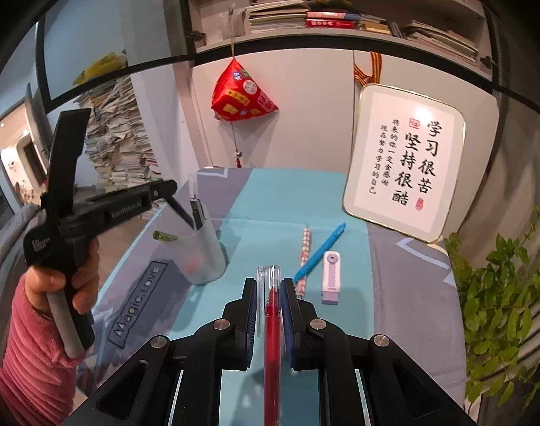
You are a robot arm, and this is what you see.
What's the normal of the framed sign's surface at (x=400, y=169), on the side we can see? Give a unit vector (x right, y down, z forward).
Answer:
x=-0.54, y=0.19, z=-0.82
